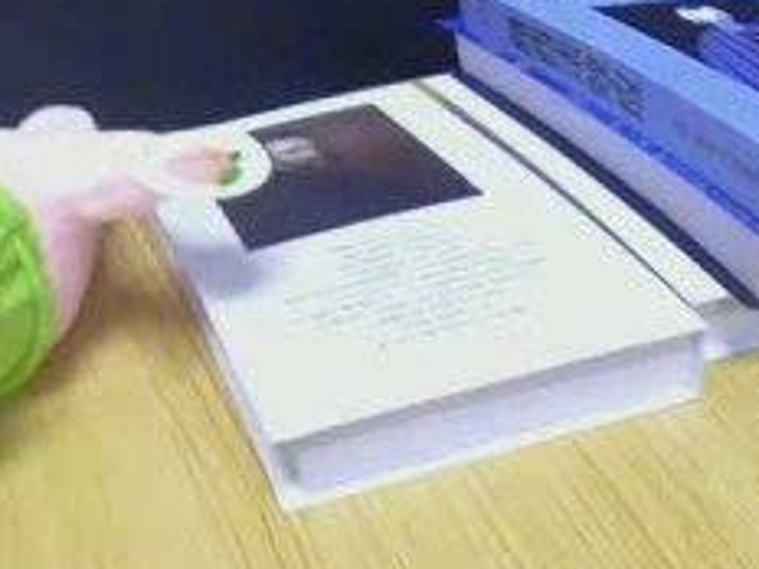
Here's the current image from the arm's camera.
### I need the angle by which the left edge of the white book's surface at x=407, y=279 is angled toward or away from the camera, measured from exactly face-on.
away from the camera by 7 degrees

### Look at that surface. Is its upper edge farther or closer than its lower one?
farther

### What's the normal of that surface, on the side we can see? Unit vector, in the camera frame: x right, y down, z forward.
x=-0.09, y=-0.81, z=-0.58

